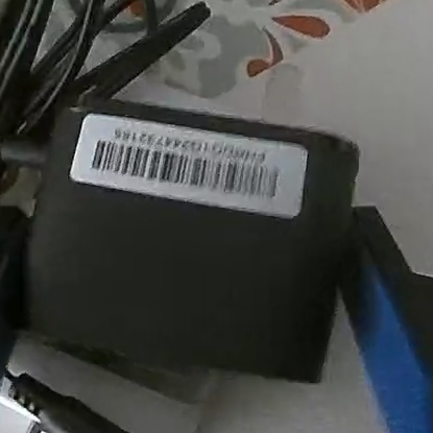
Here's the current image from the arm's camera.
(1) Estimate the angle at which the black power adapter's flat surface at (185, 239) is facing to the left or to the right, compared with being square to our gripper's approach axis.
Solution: 2 degrees to the left
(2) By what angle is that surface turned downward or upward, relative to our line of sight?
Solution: 5 degrees upward
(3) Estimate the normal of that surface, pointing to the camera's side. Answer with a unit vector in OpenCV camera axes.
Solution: x=0.03, y=-0.12, z=-0.99
